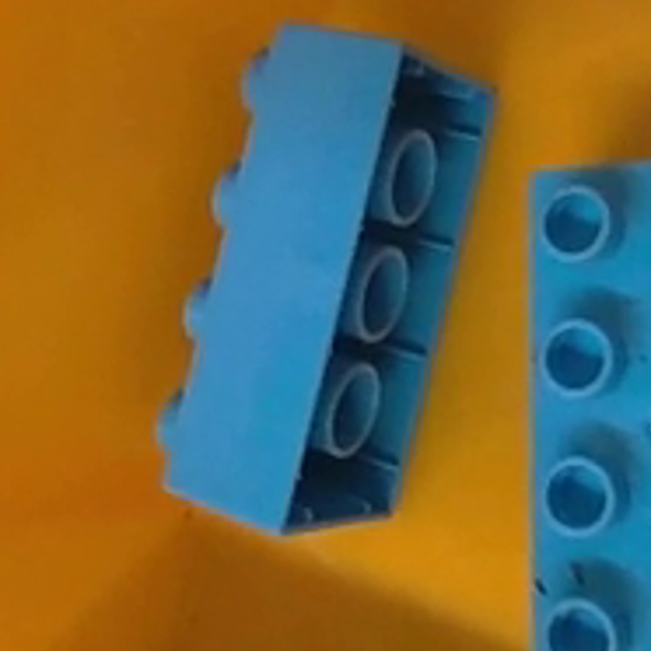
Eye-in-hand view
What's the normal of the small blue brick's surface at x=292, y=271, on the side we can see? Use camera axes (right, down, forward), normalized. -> (-0.48, -0.05, -0.87)
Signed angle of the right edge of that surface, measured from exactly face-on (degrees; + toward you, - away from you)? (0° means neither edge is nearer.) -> 30
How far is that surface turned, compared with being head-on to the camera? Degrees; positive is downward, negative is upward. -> -5
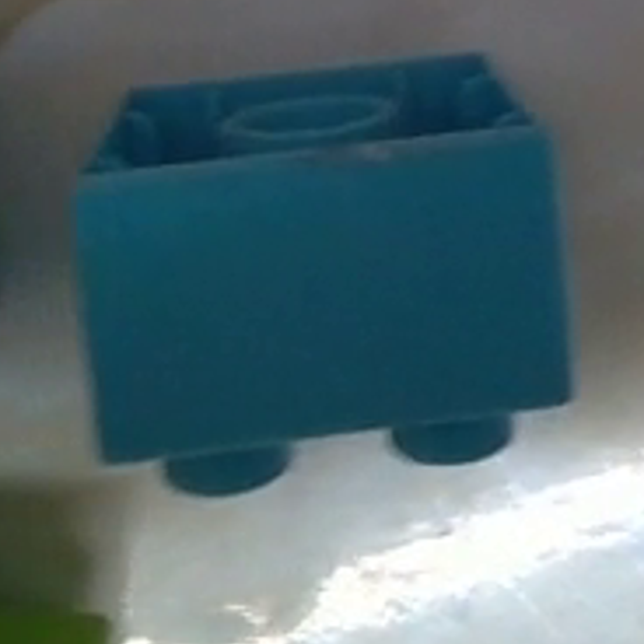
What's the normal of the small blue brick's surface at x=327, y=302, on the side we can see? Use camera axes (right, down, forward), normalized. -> (0.06, 0.33, -0.94)
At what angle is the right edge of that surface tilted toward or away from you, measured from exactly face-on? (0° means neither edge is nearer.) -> 4° away
